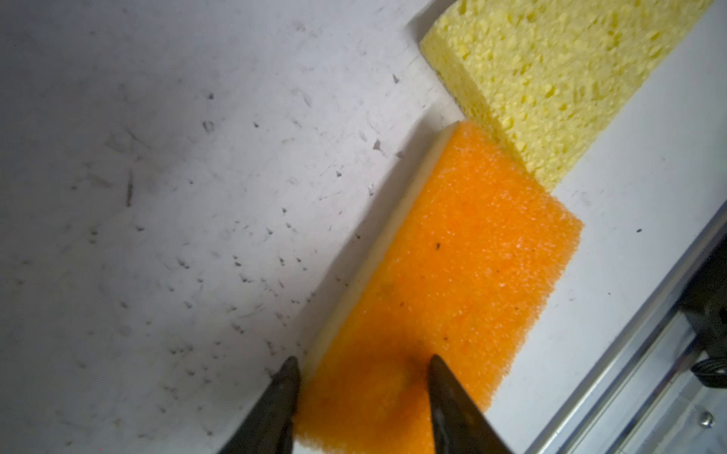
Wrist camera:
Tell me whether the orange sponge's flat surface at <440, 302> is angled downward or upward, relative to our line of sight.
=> down
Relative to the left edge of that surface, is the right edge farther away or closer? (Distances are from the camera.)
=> farther away
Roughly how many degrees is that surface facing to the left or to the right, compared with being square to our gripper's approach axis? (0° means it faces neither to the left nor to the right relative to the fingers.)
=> right by 12°
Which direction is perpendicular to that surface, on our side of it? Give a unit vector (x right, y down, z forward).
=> [0.21, 0.08, -0.97]
